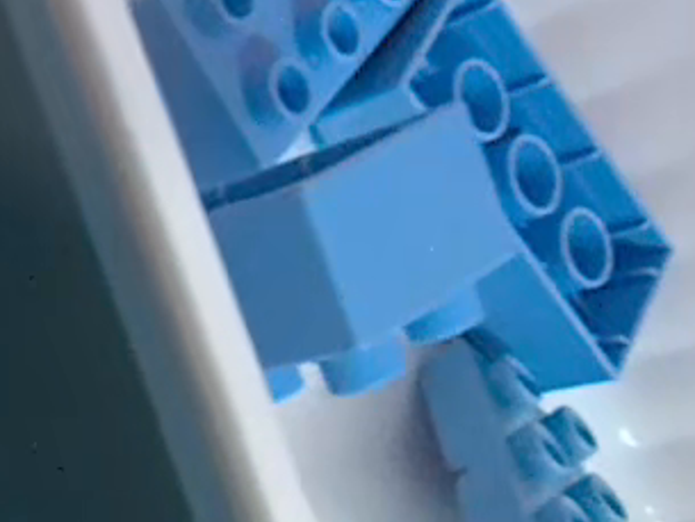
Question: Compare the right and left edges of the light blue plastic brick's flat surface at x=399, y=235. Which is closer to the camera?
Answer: the left edge

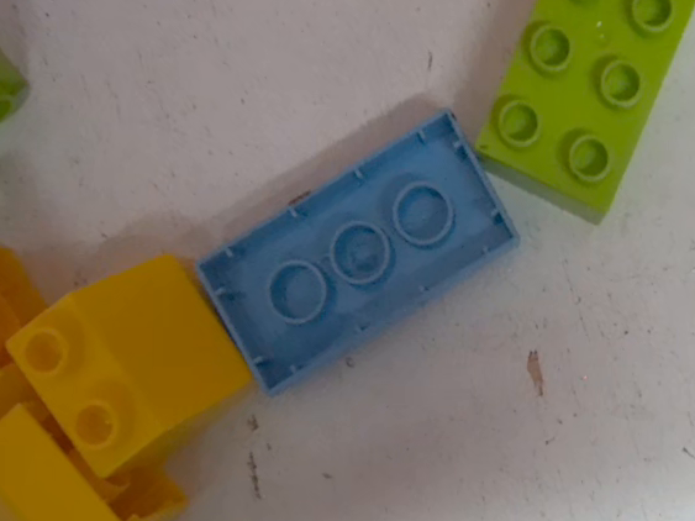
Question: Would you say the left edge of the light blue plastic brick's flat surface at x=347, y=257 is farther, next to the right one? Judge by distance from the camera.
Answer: yes

